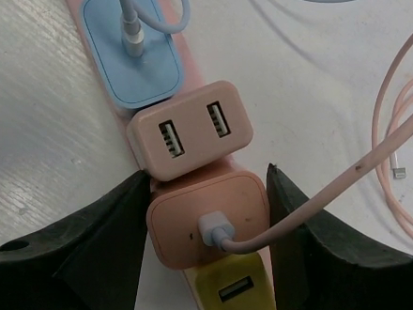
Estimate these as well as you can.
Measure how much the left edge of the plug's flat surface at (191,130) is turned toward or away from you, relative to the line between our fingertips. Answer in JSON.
{"direction": "toward", "degrees": 17}
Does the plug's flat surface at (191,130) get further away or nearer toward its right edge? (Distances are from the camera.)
further away
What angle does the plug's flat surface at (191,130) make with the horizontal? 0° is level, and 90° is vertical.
1 degree
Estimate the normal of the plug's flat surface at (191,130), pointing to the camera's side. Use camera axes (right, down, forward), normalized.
(0.24, 0.03, -0.97)
